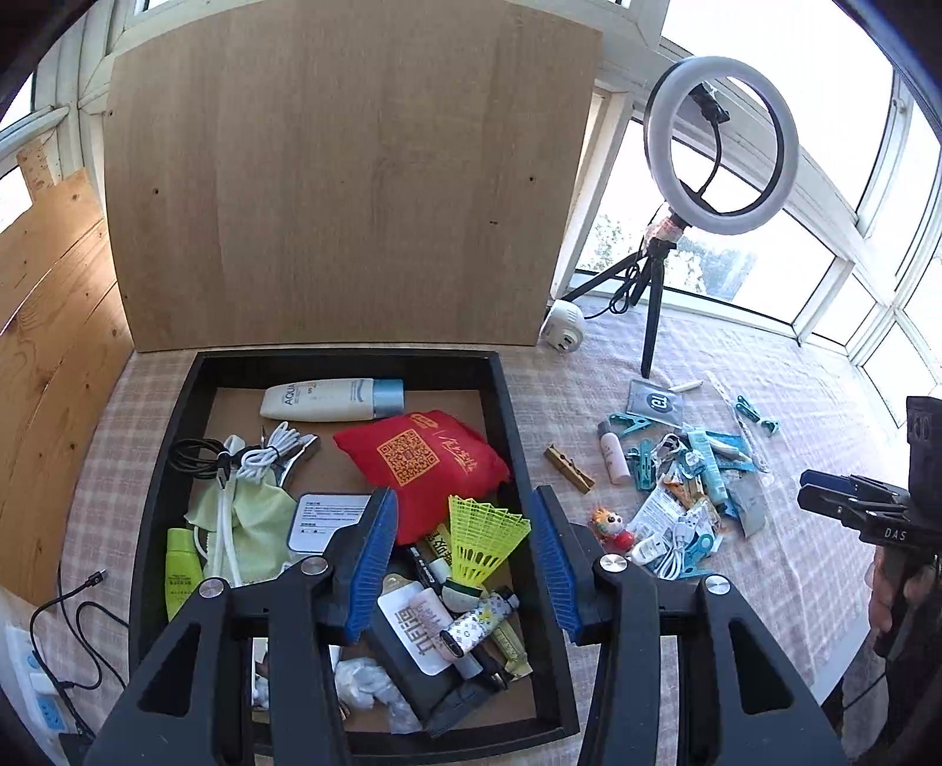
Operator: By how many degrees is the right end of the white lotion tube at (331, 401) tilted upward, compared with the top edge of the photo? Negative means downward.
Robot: 3
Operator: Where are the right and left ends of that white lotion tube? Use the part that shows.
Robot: (403, 398) and (259, 405)
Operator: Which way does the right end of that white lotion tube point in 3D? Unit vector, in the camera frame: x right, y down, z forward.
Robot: [0.98, -0.04, 0.19]
